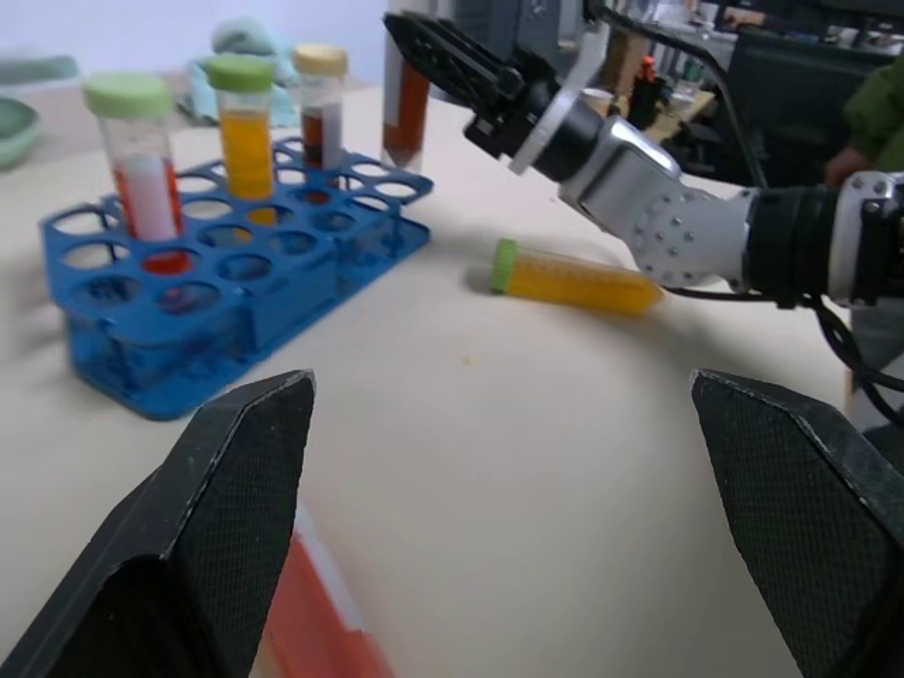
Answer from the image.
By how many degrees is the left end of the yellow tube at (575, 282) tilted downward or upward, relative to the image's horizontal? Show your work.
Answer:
Ends: left (493, 264); right (660, 302)
Result: Upward by 13 degrees
